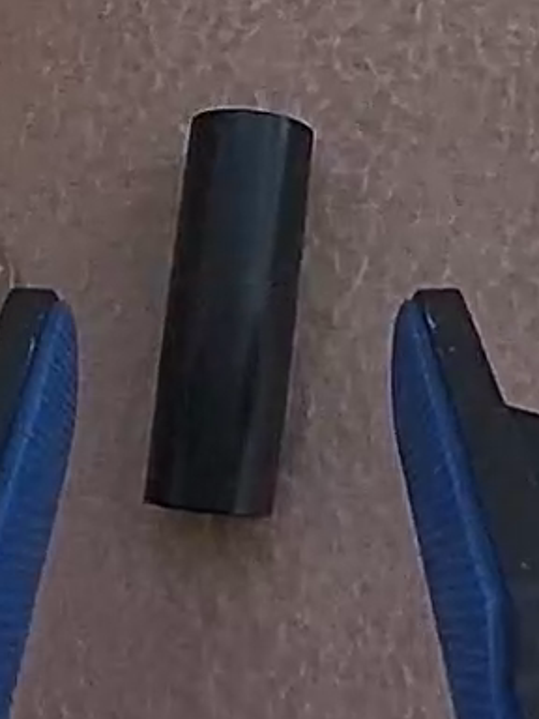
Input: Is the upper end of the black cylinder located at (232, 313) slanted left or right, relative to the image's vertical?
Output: right
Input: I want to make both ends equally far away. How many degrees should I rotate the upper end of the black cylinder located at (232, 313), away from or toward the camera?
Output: turn it 5 degrees toward the camera
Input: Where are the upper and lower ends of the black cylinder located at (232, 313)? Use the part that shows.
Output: (261, 109) and (202, 516)
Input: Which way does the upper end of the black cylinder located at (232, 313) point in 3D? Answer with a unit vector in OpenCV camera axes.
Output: [0.14, -0.99, 0.05]
